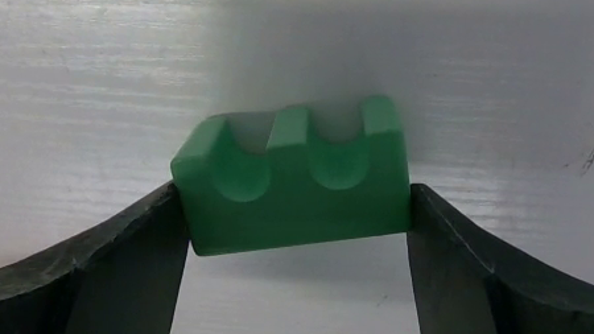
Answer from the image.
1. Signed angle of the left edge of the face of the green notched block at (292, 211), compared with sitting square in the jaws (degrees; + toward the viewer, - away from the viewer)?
-1
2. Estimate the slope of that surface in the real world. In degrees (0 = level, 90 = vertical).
5°
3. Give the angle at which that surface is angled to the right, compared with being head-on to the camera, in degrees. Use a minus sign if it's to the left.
-4
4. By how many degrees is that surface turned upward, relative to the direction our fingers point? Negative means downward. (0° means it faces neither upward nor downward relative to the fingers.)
35
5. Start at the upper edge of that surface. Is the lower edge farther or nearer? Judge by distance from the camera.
farther
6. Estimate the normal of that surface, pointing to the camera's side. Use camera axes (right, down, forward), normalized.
(-0.06, 0.34, -0.94)
